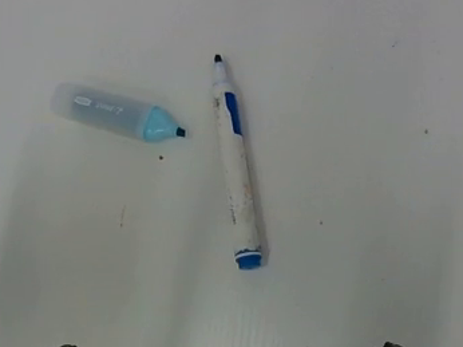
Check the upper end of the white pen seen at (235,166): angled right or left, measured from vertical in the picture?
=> Left
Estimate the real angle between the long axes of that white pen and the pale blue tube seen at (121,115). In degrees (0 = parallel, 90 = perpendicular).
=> 59°
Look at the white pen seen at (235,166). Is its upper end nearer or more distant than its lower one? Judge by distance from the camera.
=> More distant
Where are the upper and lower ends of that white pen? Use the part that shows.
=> (217,55) and (252,269)
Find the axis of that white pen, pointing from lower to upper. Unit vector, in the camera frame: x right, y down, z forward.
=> x=-0.15, y=-0.91, z=0.38
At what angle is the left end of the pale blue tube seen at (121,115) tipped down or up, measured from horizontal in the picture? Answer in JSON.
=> {"direction": "up", "degrees": 15}
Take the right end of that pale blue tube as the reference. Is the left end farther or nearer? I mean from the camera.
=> Farther
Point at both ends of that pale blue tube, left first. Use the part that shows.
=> (52,97) and (186,132)
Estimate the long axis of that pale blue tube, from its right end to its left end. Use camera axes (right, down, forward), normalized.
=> x=-0.88, y=-0.25, z=0.41
